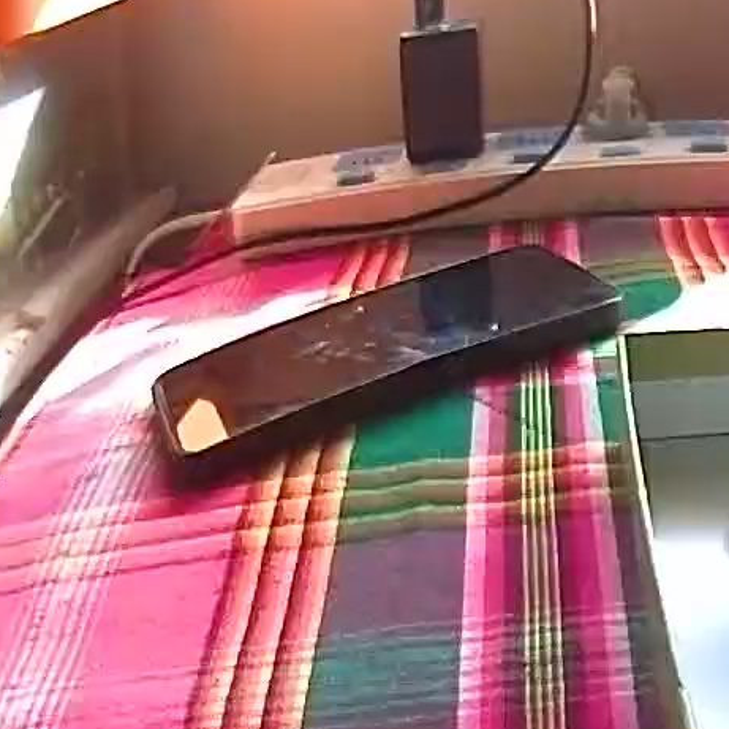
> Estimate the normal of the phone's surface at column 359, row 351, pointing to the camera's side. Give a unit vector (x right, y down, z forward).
[-0.19, -0.88, -0.44]
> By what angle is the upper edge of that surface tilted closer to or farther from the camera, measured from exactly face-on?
64° farther from the camera.
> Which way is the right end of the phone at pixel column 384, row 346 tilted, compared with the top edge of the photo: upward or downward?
Upward.
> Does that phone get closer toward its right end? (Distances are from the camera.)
No.
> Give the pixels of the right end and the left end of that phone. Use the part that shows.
column 615, row 275 and column 160, row 435
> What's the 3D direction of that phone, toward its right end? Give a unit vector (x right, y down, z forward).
[0.93, -0.30, 0.21]
